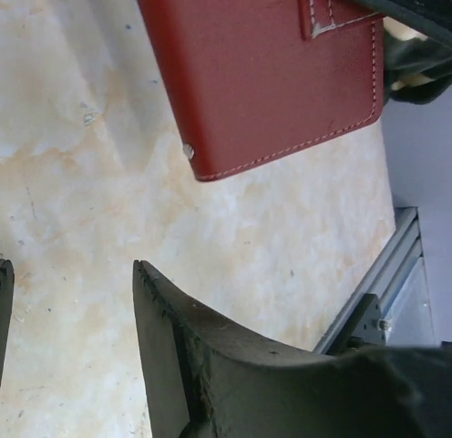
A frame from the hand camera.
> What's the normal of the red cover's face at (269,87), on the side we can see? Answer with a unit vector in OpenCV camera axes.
(0.32, 0.39, -0.86)
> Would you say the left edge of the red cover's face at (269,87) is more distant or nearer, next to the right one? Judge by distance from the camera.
nearer
